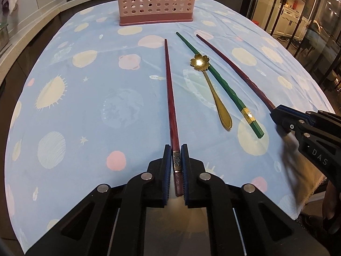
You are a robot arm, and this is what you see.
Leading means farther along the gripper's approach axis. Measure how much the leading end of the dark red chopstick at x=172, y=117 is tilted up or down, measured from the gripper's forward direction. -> 40 deg up
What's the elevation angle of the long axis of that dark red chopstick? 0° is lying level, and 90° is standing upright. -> 1 deg
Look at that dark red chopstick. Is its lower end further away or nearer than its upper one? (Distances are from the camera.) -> nearer
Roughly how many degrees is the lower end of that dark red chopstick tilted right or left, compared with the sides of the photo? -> 5 deg right
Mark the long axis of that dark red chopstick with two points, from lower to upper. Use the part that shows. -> x=180, y=196 and x=165, y=39
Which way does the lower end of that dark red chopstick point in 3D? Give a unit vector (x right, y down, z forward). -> [0.07, 0.88, -0.46]
